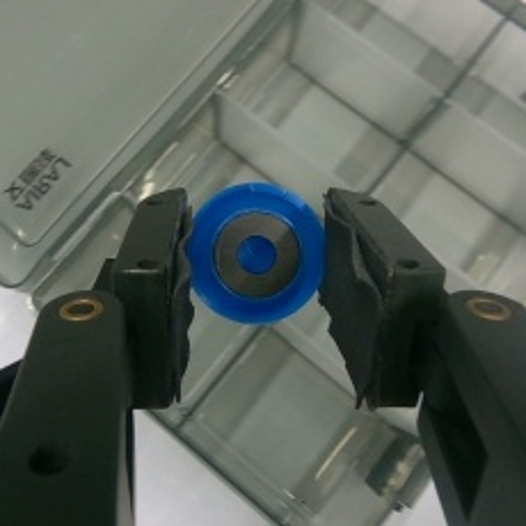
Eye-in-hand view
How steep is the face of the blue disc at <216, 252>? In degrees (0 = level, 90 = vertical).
15 degrees
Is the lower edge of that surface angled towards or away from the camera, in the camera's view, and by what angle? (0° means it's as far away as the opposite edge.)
3 degrees away from the camera
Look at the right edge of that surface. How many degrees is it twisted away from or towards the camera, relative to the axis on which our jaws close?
2 degrees towards the camera
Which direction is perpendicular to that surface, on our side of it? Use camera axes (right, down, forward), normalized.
[0.04, 0.08, -1.00]
